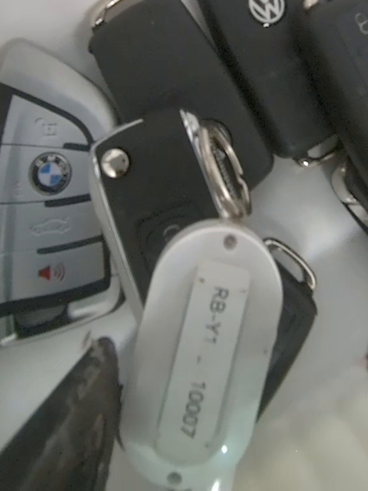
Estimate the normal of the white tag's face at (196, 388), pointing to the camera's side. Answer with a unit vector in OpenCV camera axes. x=-0.11, y=0.27, z=-0.96
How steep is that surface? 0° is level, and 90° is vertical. 12 deg
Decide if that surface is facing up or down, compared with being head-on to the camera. Down
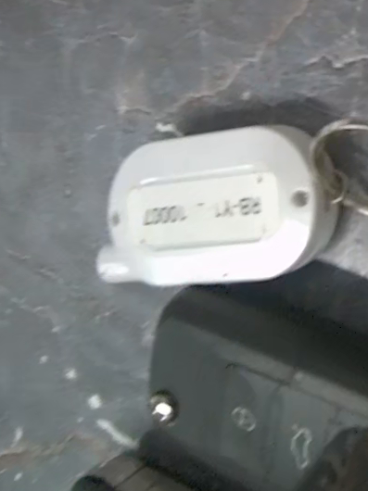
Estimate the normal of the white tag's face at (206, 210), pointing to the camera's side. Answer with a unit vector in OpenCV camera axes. x=-0.72, y=0.17, z=-0.68
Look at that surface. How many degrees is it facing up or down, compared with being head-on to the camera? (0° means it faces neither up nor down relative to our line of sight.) 11 deg down
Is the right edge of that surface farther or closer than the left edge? Closer
